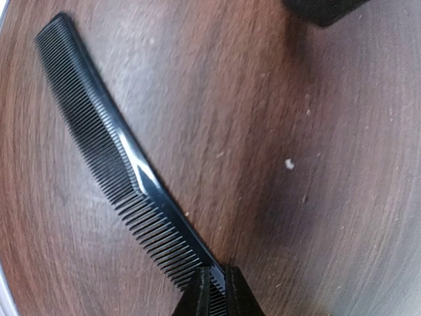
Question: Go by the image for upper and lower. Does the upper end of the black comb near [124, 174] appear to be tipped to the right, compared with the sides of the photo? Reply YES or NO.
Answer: NO

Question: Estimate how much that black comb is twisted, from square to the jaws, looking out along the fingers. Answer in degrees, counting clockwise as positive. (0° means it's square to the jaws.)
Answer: -30

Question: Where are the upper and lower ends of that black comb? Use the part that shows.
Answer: [44, 20] and [232, 309]

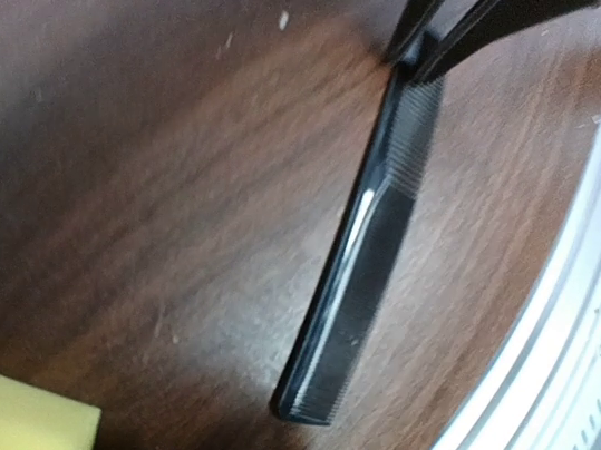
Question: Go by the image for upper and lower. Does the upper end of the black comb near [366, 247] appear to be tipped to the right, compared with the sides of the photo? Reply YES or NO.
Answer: YES

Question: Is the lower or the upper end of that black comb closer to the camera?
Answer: Lower

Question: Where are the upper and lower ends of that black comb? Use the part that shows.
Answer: [420, 64] and [297, 425]

